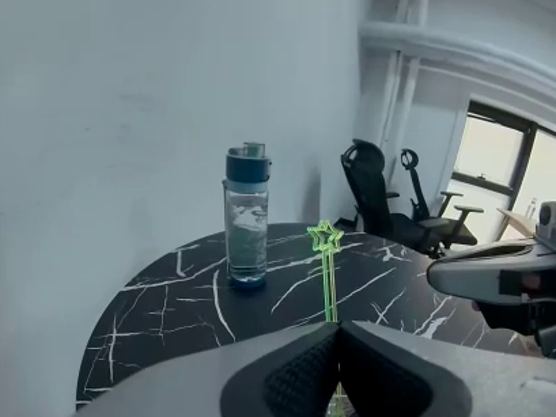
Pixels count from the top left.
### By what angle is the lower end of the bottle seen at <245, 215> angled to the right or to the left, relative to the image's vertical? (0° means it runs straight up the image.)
1° right

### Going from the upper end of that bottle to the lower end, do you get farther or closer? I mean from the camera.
farther

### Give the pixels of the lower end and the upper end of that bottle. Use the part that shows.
<248, 287> and <247, 143>

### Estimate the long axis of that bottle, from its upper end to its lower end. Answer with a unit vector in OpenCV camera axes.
x=-0.06, y=0.93, z=0.35

